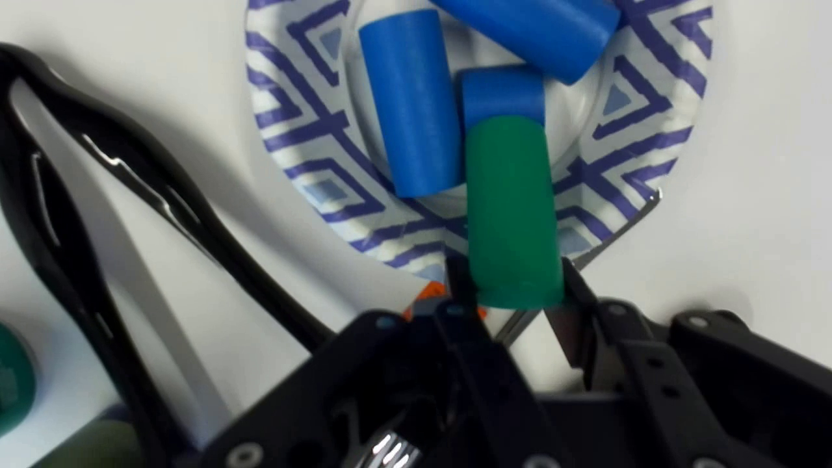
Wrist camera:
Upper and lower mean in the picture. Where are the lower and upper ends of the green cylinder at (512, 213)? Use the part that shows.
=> (518, 310) and (505, 115)
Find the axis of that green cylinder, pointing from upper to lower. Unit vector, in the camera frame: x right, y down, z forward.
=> x=-0.03, y=0.91, z=-0.42
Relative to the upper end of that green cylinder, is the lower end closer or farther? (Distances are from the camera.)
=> Closer
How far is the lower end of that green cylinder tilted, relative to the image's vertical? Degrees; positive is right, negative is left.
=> 4
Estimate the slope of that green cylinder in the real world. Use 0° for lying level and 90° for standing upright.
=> 34 deg
